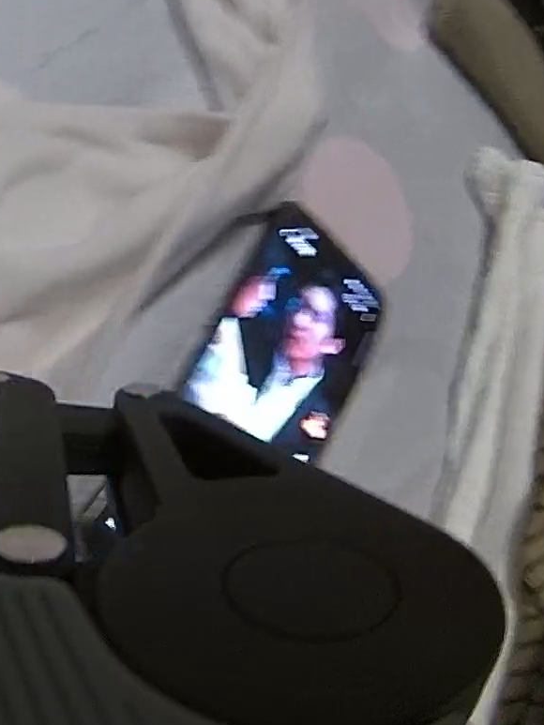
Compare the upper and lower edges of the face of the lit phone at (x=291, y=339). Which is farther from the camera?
Upper
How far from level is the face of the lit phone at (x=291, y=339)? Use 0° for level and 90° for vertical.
4°
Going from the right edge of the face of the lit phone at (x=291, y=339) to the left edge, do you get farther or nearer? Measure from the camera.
Nearer
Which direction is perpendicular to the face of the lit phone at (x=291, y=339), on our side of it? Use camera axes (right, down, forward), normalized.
(0.56, -0.10, -0.82)
